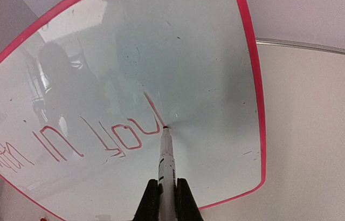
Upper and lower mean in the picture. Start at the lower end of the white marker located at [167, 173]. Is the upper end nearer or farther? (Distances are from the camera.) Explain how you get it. Ends: upper [166, 126]; lower [167, 220]
Axis, lower to upper (right, down, forward): (-0.03, -0.37, 0.93)
Result: farther
